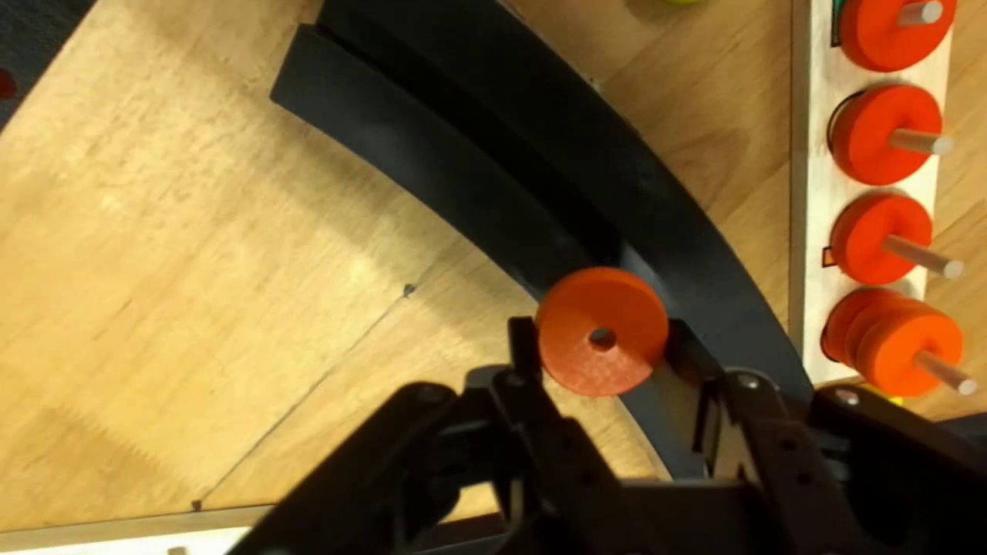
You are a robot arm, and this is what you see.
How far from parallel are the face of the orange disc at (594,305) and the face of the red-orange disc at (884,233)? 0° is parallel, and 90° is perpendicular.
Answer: 5°
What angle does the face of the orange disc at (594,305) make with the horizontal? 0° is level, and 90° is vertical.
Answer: 9°
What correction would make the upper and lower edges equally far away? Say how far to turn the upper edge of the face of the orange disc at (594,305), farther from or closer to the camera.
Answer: Turn it farther from the camera by 17°
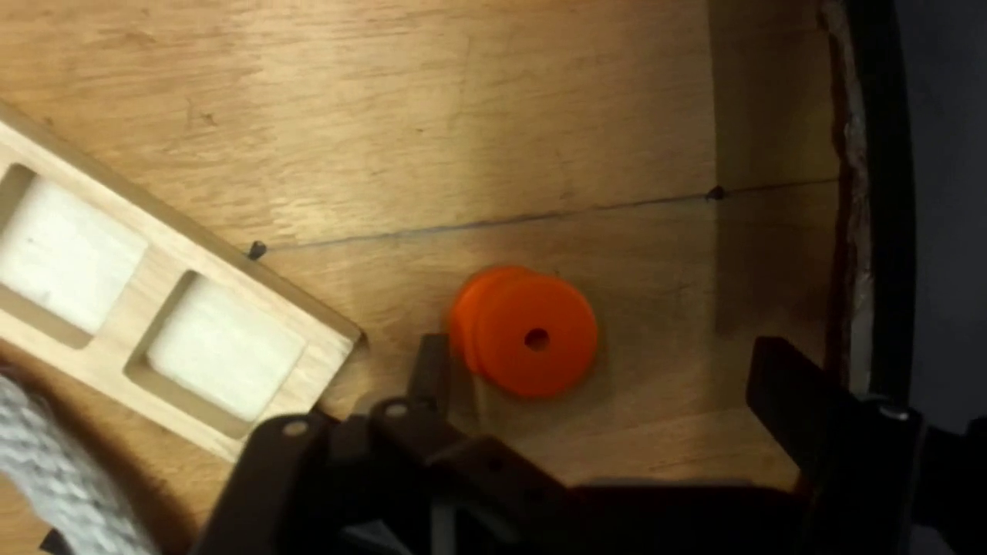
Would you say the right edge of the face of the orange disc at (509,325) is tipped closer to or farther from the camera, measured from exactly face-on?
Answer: Farther from the camera
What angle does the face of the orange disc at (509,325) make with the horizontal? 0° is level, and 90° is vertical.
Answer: 5°
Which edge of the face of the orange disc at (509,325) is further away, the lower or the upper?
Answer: The lower edge
